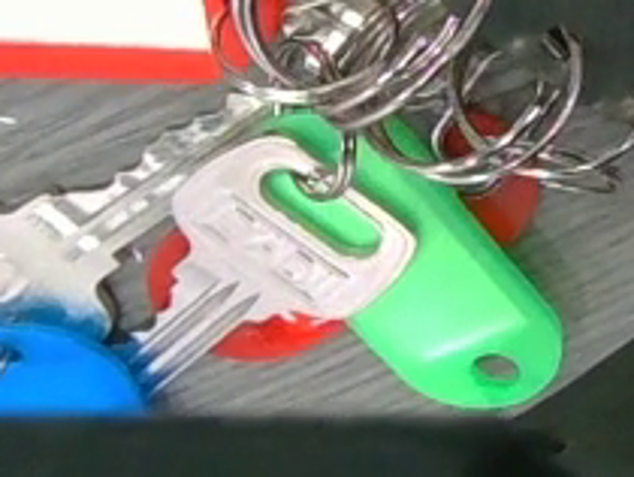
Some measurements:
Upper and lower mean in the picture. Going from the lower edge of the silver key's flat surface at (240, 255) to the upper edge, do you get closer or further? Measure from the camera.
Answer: Closer
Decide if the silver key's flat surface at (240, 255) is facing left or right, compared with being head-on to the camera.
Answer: Left
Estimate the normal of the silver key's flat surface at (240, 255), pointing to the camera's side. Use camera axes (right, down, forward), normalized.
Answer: x=-0.25, y=0.60, z=-0.76
